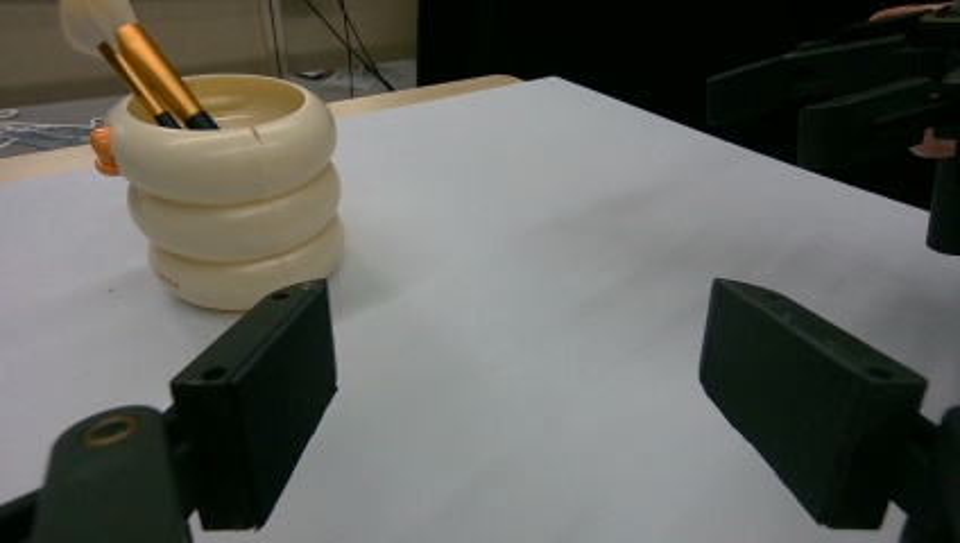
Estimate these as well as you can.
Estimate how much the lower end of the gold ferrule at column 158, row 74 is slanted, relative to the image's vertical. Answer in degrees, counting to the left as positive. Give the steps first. Ends: lower column 192, row 115; upper column 119, row 27
Result: -40
